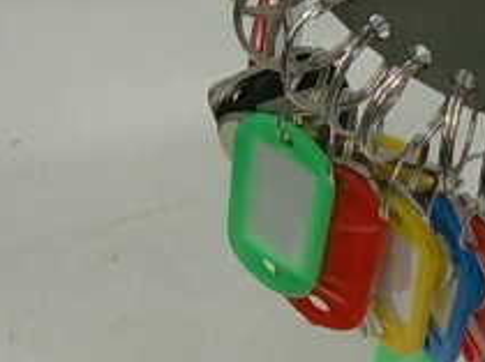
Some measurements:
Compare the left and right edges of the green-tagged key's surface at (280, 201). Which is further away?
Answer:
The left edge.
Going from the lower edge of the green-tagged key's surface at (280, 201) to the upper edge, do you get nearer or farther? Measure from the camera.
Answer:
Nearer.
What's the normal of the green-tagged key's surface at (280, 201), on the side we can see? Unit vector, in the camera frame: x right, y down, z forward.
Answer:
x=-0.65, y=0.35, z=-0.67
